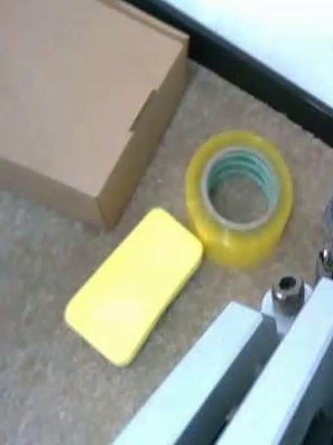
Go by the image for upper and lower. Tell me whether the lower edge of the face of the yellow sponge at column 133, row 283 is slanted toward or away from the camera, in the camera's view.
toward
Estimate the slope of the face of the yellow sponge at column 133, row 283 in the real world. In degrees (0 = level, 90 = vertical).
89 degrees
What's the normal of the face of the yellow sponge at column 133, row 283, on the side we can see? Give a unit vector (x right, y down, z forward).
x=-0.04, y=-0.45, z=-0.89
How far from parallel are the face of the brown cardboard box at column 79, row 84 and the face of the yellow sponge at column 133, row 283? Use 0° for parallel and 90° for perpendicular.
2 degrees
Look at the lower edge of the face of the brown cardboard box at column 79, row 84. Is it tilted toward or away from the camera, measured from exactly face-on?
toward
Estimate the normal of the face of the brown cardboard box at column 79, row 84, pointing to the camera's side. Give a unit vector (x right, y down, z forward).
x=-0.01, y=-0.43, z=-0.90
